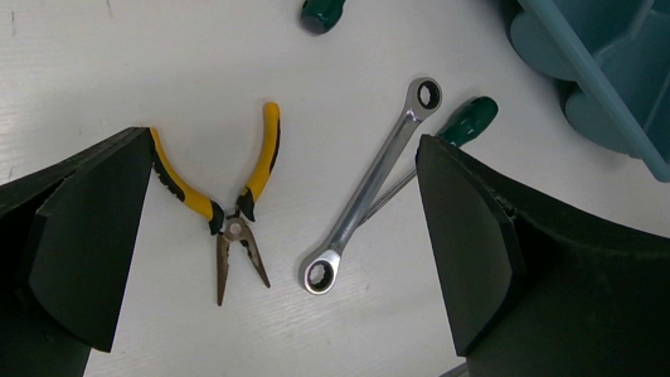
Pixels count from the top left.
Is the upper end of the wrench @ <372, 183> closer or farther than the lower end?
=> farther
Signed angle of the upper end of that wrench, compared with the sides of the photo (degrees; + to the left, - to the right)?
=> -31
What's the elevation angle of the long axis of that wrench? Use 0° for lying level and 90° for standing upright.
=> 0°
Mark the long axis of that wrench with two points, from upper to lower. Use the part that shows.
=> <434, 80> and <307, 290>
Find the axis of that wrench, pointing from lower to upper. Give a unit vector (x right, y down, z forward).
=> (0.53, -0.82, 0.23)
